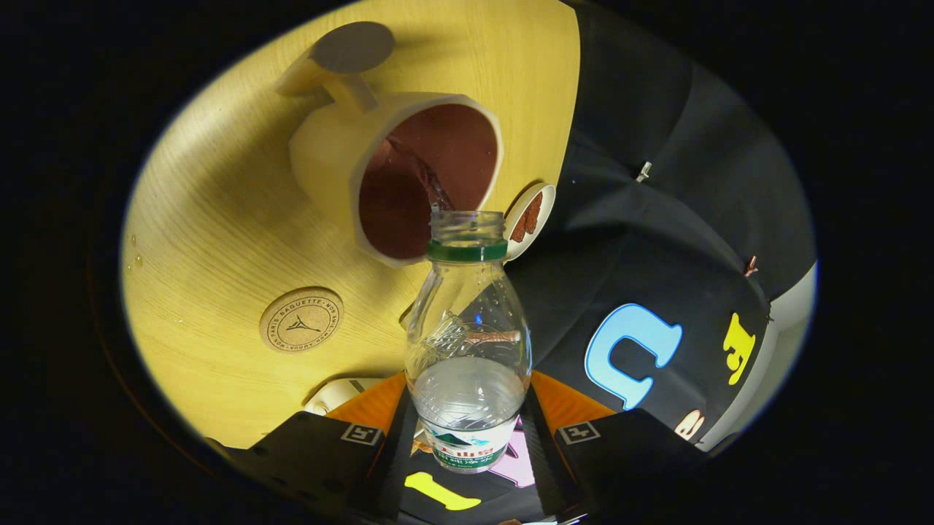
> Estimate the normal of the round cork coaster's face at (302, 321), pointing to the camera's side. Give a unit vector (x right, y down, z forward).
x=0.76, y=0.51, z=-0.40
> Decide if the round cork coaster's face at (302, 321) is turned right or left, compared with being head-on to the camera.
Right.
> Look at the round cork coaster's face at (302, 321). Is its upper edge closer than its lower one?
Yep.
